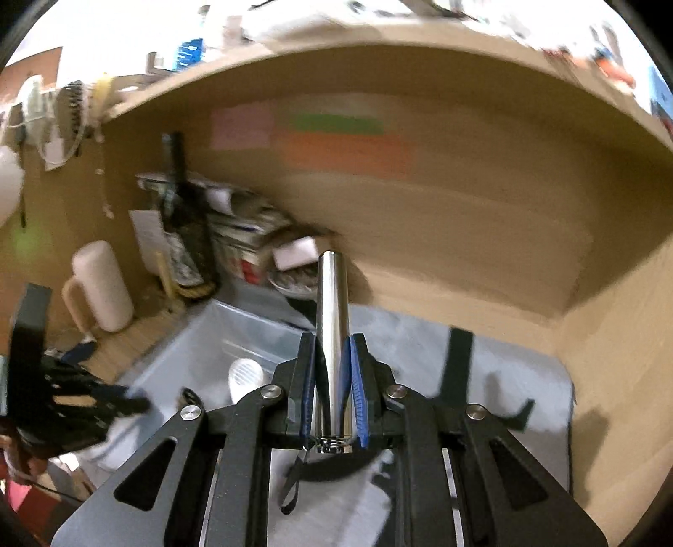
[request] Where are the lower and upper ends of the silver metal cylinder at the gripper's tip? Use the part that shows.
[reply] (330,453) and (333,250)
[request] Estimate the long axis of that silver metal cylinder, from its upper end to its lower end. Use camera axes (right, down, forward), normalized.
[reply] (0.00, 0.78, -0.63)
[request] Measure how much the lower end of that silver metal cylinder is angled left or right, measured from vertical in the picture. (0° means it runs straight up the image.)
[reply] left by 1°
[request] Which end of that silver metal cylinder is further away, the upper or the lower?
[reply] upper
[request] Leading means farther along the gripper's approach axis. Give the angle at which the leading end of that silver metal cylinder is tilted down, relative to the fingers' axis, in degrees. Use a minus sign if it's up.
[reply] -38
